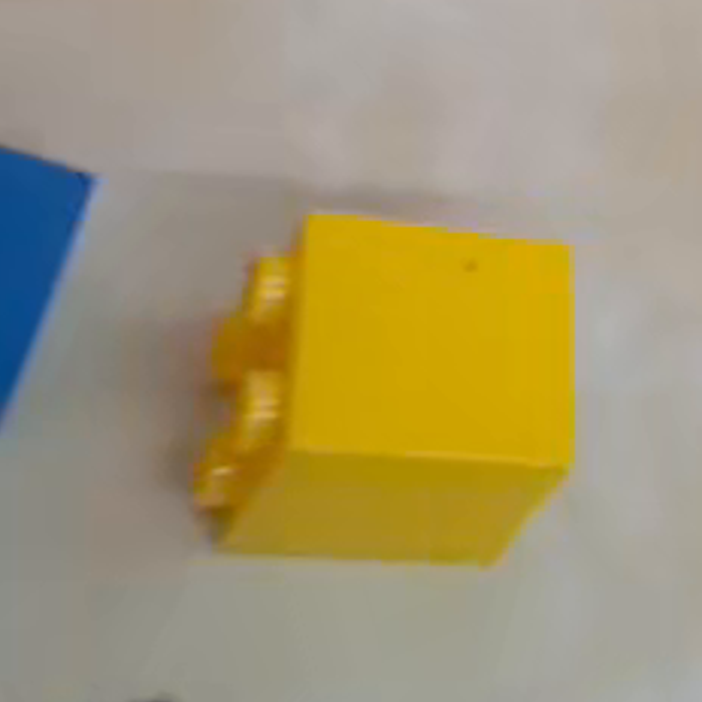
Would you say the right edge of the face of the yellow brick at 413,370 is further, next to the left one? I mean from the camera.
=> yes
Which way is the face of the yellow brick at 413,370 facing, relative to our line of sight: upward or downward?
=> upward
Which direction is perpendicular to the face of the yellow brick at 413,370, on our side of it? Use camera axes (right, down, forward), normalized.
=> x=0.27, y=-0.40, z=-0.88
